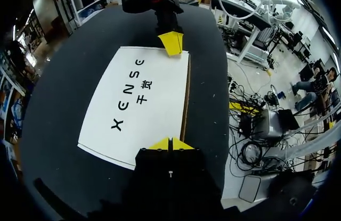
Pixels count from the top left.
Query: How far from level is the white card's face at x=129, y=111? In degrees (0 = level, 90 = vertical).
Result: 1°
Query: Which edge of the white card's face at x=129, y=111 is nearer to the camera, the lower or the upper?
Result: the lower edge
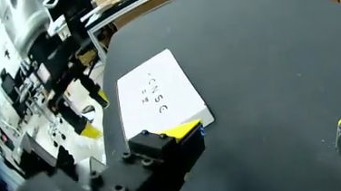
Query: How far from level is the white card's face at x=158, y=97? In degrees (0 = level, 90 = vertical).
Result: 2°
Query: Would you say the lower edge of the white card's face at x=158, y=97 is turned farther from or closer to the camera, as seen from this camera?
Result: closer to the camera
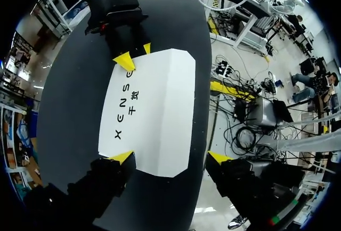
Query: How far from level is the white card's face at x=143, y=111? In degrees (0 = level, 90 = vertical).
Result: 24°
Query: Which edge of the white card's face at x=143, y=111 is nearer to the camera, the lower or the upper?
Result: the lower edge
